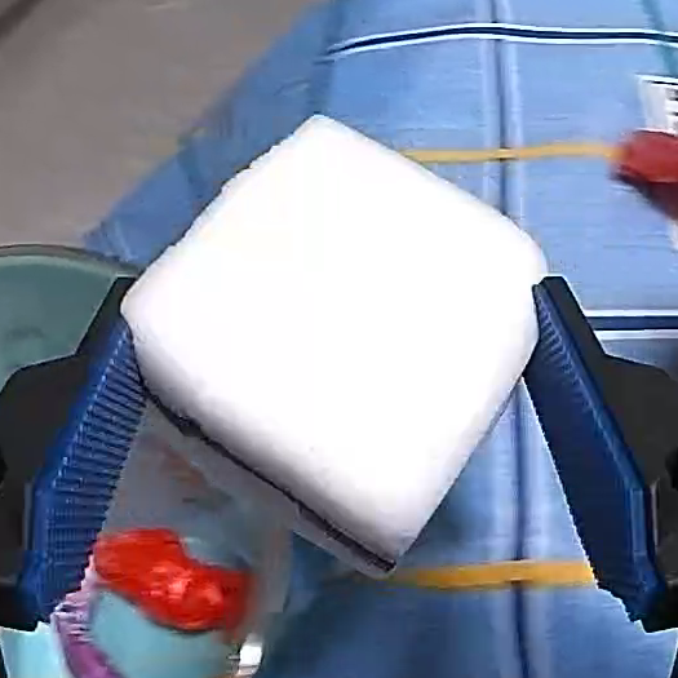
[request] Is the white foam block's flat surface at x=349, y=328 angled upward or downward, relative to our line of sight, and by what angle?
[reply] 32° upward
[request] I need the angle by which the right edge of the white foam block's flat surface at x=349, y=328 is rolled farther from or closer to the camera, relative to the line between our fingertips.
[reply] 5° farther from the camera
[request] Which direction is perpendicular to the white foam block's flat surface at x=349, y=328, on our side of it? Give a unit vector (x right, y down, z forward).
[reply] x=0.10, y=-0.52, z=-0.85
